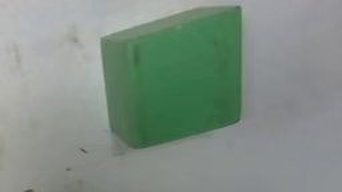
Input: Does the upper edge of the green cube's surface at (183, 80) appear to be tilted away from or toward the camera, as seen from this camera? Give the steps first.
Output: Normal (right, down, forward): (0.34, 0.18, -0.92)
Result: toward
